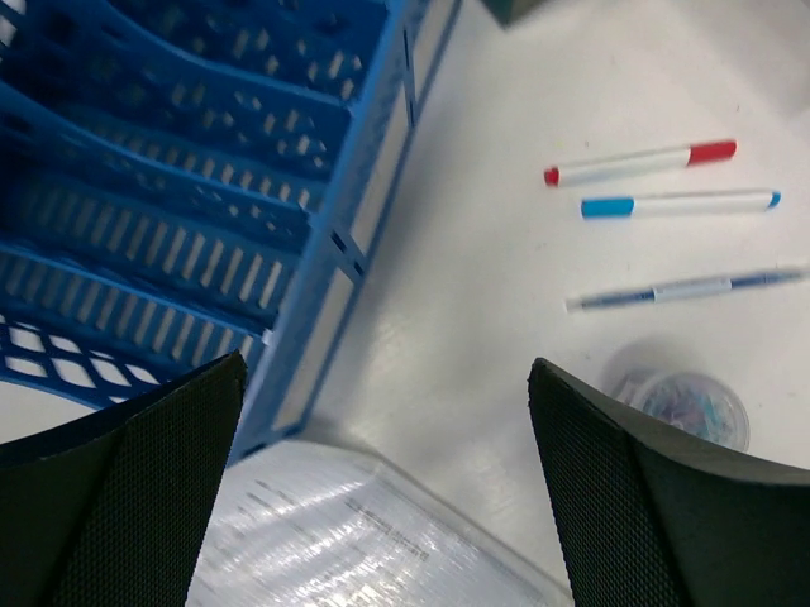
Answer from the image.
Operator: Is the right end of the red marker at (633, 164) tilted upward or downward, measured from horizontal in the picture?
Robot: up
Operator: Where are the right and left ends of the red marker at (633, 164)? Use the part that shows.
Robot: (736, 149) and (544, 178)
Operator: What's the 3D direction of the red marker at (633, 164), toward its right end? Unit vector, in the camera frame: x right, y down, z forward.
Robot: [0.99, -0.15, -0.02]
